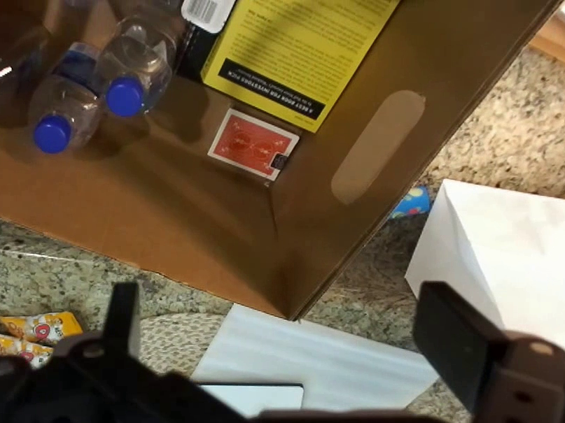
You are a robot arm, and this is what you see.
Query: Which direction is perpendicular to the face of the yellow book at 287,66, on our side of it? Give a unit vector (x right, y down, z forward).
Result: [0.09, 0.52, -0.85]
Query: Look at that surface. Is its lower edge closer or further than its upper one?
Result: further
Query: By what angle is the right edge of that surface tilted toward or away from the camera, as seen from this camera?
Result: away from the camera by 6 degrees
